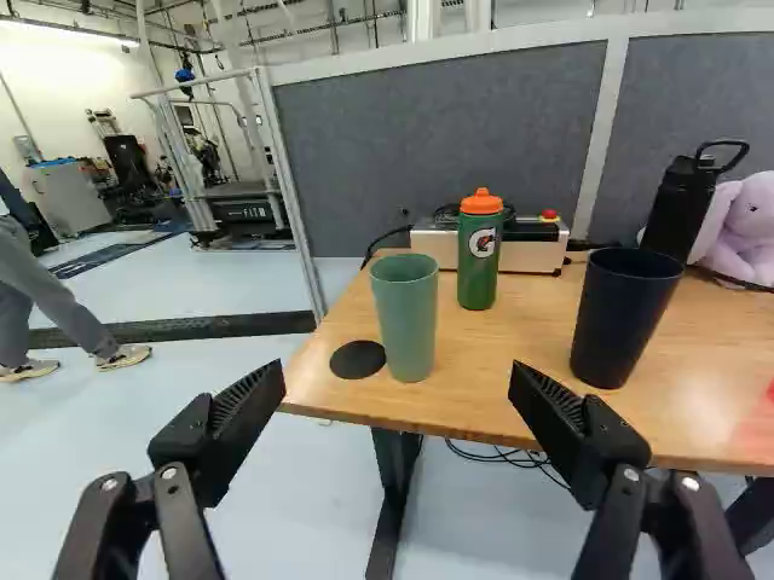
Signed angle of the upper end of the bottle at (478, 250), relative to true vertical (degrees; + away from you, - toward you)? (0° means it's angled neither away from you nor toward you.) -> 1
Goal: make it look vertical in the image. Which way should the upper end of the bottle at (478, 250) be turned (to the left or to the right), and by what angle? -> turn it 4° left
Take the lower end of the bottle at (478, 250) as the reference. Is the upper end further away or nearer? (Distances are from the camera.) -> nearer
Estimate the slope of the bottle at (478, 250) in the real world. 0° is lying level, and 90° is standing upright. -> 89°
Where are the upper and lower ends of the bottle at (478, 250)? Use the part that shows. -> (482, 187) and (474, 309)
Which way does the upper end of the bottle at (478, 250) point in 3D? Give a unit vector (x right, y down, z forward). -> (-0.09, -0.88, -0.46)
